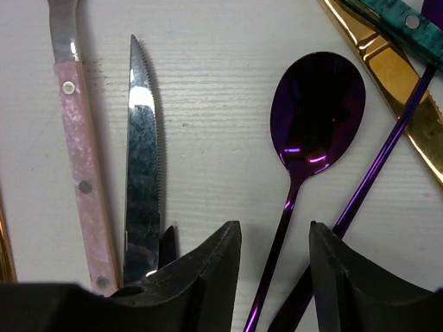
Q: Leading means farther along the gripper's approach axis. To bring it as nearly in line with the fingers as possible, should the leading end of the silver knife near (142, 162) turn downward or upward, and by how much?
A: turn it 43° down
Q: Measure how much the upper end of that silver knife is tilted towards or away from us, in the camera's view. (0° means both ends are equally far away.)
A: 2° away
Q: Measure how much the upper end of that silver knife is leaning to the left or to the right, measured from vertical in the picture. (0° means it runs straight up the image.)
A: 1° left
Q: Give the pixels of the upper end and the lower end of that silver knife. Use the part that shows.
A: (140, 36) and (145, 283)
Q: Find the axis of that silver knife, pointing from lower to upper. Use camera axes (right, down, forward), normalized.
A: x=-0.01, y=-1.00, z=0.01
